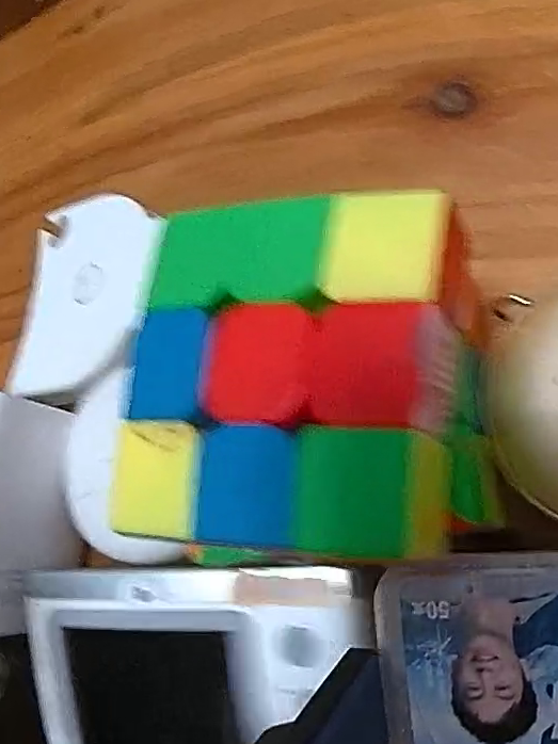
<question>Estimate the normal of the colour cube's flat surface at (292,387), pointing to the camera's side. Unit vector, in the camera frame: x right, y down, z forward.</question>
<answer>[-0.46, -0.24, -0.85]</answer>
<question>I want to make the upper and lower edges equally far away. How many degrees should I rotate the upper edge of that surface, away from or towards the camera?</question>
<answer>Turn it towards the camera by 14 degrees.</answer>
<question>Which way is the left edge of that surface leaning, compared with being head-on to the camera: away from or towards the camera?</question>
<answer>Away.</answer>
